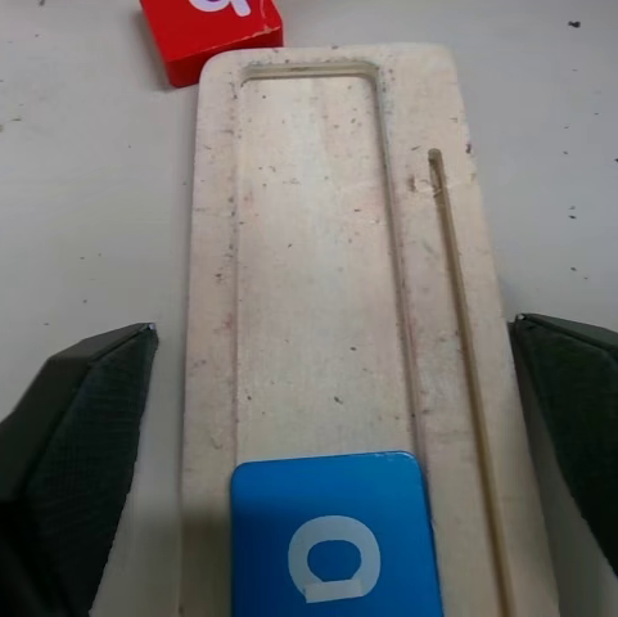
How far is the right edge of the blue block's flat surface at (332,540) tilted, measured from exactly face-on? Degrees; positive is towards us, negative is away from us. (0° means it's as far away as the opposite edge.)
-4

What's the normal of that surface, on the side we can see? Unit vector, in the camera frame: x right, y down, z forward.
(0.02, -0.34, -0.94)

